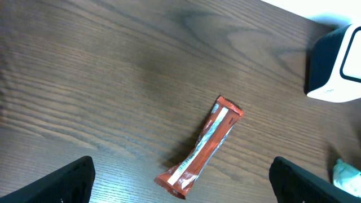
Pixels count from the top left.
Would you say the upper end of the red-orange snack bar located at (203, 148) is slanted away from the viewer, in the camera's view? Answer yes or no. Yes.
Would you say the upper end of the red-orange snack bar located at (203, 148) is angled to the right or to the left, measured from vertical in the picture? Right.
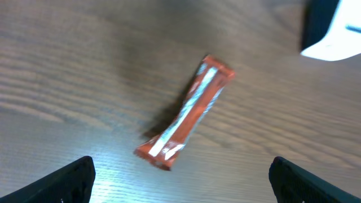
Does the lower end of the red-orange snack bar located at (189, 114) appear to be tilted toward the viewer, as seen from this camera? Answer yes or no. Yes.
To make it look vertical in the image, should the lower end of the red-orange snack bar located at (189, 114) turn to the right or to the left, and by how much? Turn it right by 33 deg.
